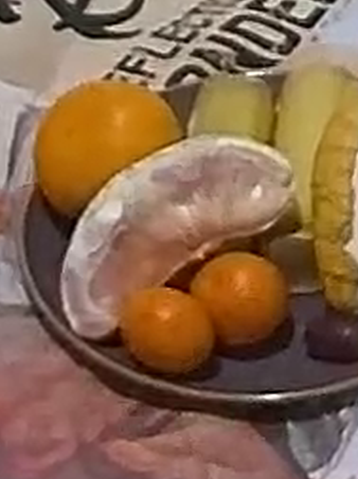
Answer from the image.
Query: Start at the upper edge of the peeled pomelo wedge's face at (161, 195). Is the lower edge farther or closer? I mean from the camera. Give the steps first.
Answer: Normal (right, down, forward): [-0.13, -0.20, -0.97]
Result: closer
